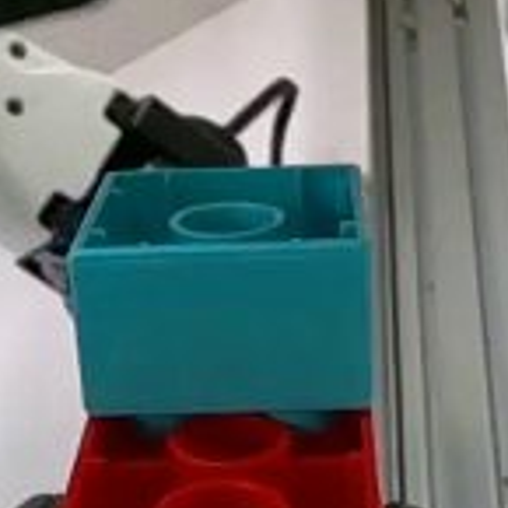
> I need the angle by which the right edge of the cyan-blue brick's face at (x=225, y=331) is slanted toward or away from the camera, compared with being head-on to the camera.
3° toward
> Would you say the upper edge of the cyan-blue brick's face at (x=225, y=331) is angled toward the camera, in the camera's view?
Yes
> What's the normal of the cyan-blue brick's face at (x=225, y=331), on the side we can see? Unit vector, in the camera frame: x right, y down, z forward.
(-0.03, 0.32, -0.95)
